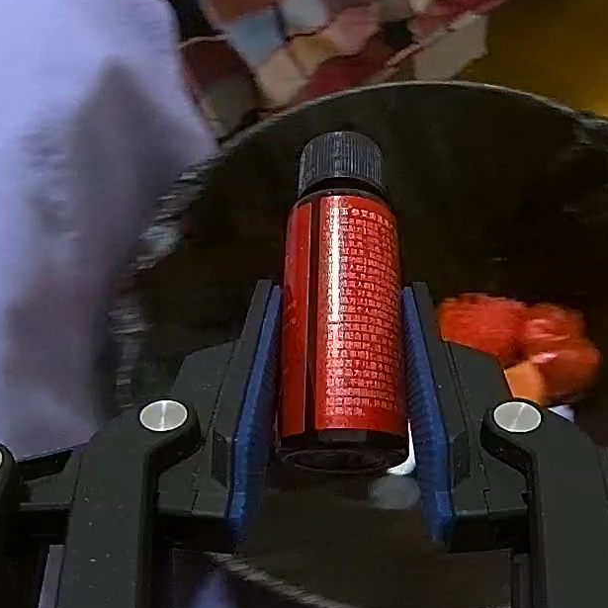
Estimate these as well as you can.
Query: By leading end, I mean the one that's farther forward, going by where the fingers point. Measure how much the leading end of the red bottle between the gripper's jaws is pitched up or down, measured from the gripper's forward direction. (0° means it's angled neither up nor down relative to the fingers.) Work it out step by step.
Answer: Ends: upper (344, 131); lower (340, 472)
Axis, lower to upper (right, down, forward): x=0.04, y=-0.90, z=0.44
Fingers: x=0.06, y=-0.49, z=0.87
Result: 35 degrees up
